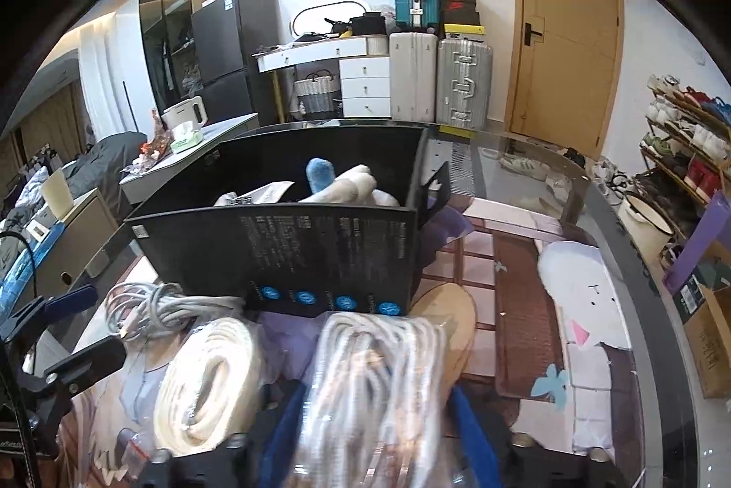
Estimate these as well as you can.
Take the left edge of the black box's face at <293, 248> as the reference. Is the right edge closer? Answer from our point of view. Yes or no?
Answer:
yes
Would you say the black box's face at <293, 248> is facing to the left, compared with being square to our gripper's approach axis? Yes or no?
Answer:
yes
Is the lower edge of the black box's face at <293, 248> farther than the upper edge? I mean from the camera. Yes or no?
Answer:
yes
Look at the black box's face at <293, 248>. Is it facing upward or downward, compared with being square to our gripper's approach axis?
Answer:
downward
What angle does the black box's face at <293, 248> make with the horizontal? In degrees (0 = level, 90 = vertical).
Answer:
88 deg
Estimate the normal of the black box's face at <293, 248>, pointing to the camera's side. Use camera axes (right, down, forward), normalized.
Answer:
(-0.23, 0.59, -0.78)
